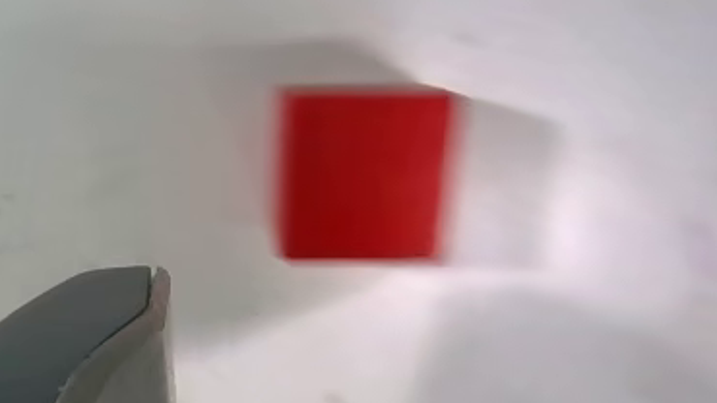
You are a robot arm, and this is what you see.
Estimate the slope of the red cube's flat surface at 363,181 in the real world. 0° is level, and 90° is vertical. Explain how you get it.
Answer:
Normal (right, down, forward): x=0.15, y=0.17, z=-0.97
Up: x=0.17, y=0.19, z=-0.97
Result: 2°.
